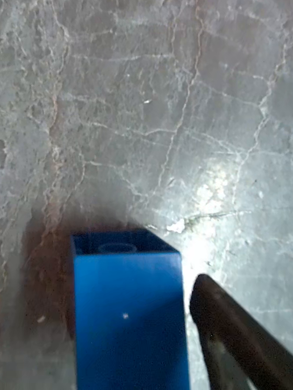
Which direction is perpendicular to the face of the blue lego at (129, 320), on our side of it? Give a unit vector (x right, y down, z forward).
[0.32, 0.01, -0.95]
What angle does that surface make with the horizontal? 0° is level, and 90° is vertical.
4°.
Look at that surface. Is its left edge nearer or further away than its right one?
Nearer.
